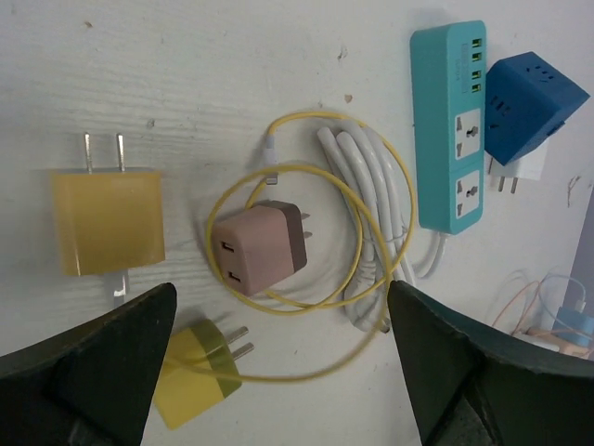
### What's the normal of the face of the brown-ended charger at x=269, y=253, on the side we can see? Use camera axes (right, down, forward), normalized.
(0.61, 0.18, -0.77)

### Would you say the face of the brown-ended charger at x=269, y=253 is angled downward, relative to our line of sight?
Yes

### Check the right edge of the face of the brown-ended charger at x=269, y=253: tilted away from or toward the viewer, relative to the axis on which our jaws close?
Away from the viewer

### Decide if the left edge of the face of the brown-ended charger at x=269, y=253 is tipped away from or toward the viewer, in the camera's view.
Toward the viewer

